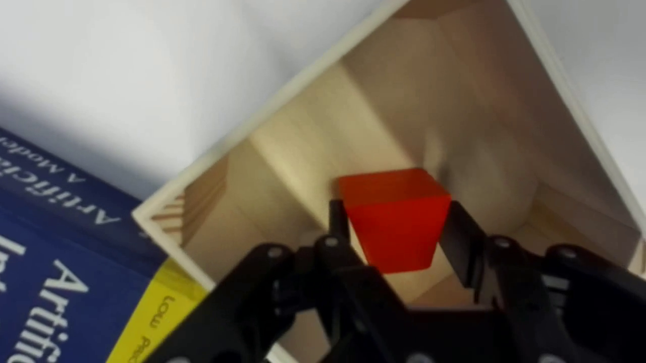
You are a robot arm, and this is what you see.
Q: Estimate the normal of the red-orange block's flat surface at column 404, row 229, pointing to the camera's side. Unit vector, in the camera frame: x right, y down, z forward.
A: x=0.05, y=0.46, z=-0.88
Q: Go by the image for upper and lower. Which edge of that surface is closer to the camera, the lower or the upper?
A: upper
